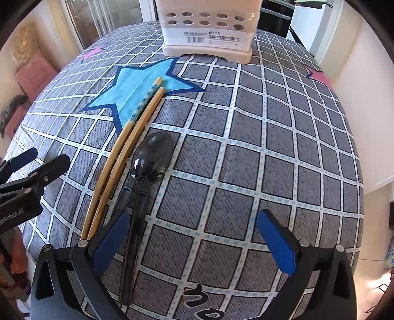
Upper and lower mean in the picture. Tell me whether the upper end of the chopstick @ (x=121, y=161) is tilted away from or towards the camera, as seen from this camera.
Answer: Away from the camera.
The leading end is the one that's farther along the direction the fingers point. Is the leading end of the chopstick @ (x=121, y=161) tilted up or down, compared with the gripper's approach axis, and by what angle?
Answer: 54° up.
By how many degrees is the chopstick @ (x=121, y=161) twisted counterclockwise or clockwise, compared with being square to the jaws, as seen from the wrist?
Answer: 22° clockwise.
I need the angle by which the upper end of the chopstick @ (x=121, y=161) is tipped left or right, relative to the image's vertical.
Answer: 26° right.
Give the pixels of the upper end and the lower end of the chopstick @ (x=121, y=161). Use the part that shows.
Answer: (x=165, y=88) and (x=90, y=240)
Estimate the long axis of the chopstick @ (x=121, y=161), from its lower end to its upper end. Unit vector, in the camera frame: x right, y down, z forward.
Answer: [0.30, -0.86, 0.40]
